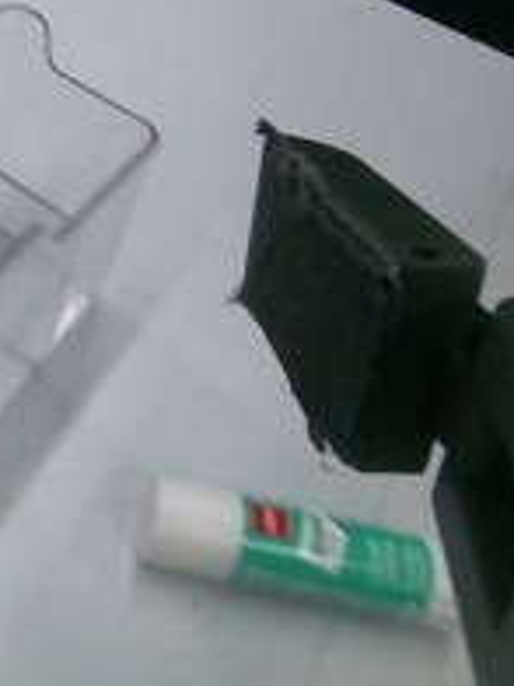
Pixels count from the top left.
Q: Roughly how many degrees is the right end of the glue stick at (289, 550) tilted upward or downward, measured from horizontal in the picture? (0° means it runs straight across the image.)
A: down by 13°
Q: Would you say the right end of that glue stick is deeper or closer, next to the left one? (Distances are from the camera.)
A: deeper
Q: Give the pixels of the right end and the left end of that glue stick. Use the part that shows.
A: (458, 589) and (141, 516)
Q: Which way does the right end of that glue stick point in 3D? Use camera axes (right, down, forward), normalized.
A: (0.95, 0.21, 0.25)
